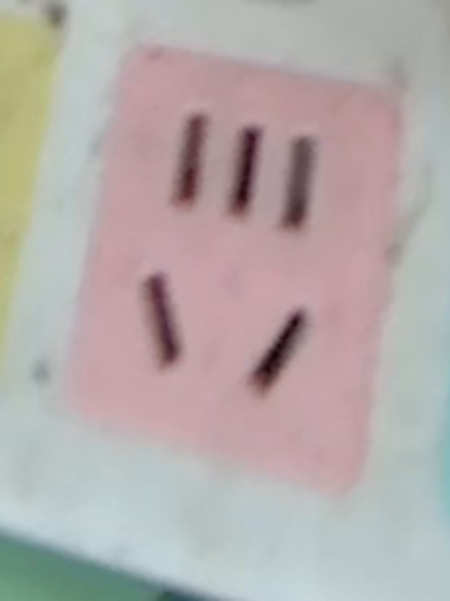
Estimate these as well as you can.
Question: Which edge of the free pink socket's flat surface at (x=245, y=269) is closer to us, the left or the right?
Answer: the right edge

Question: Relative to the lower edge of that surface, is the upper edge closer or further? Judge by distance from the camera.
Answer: closer

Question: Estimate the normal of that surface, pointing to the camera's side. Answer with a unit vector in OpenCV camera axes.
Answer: (-0.43, 0.14, -0.89)

